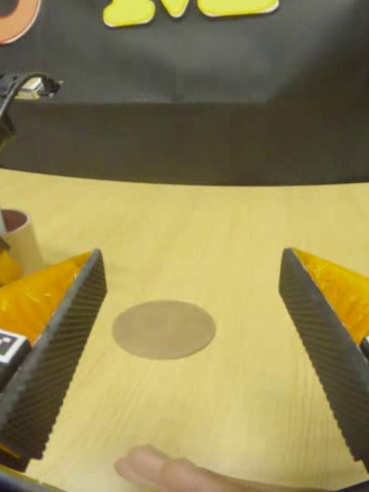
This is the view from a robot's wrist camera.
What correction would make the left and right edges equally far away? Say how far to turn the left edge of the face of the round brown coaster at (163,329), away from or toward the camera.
Turn it toward the camera by 8°

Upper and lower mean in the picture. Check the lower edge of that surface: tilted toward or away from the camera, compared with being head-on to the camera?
Toward

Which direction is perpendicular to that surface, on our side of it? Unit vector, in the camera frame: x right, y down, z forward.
(-0.08, -0.82, -0.56)

